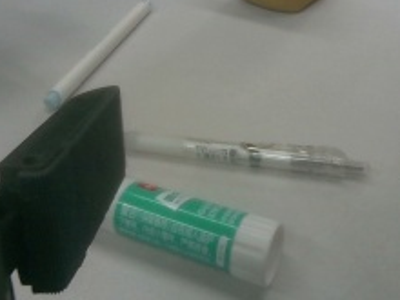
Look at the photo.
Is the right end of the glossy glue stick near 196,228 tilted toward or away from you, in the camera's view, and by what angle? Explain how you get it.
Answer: Ends: right 279,258; left 113,199
Axis, left to right (right, down, forward): x=0.87, y=0.23, z=-0.43
Result: Toward me by 24 degrees
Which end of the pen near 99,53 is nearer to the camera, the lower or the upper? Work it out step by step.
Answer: Ends: upper 148,3; lower 46,107
Axis, lower to upper (right, down, forward): x=0.36, y=-0.72, z=0.59
Result: The lower end
